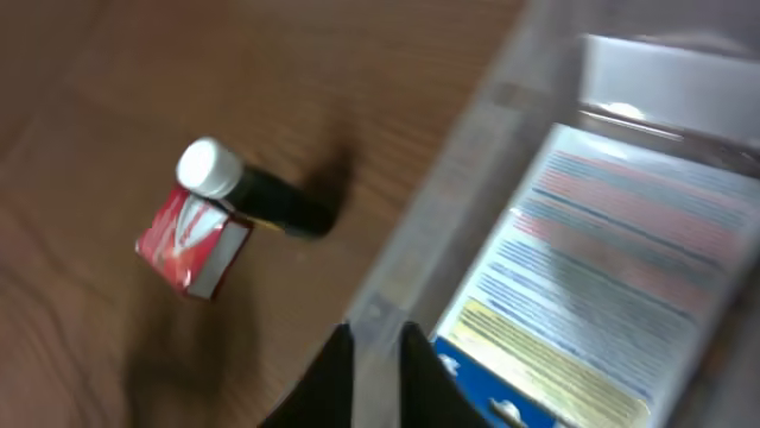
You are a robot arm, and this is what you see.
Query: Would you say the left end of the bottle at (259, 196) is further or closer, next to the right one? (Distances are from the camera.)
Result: closer
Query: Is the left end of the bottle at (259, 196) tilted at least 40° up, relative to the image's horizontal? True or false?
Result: false
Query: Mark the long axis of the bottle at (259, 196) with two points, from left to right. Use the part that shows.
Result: (180, 157) and (329, 230)
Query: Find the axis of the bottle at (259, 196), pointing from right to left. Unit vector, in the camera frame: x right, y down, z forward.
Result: (-0.53, -0.34, -0.78)
